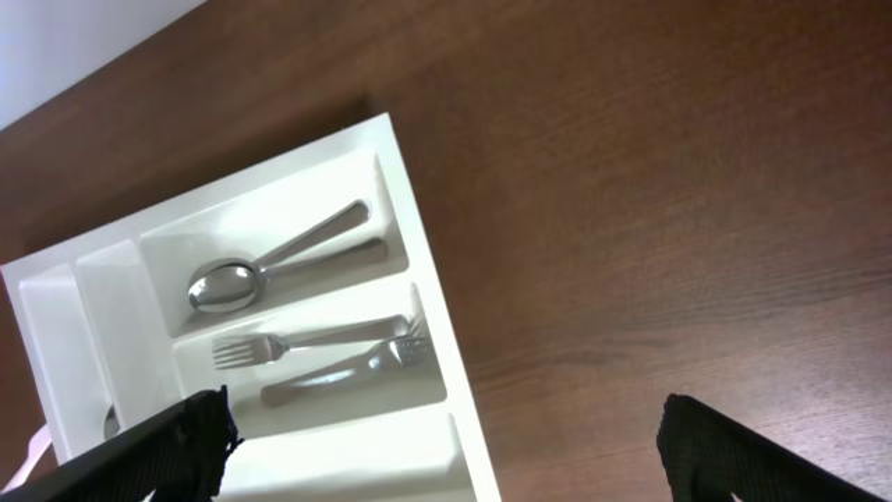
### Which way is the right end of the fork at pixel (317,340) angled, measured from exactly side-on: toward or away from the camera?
toward the camera

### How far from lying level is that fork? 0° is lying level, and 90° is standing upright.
3°

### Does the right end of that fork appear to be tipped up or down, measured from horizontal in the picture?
up

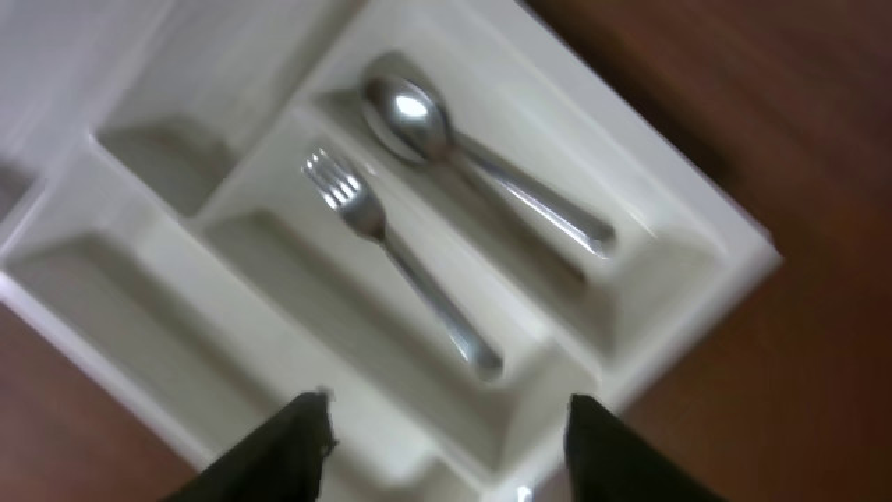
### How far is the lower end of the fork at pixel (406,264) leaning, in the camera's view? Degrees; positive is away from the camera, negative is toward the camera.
6

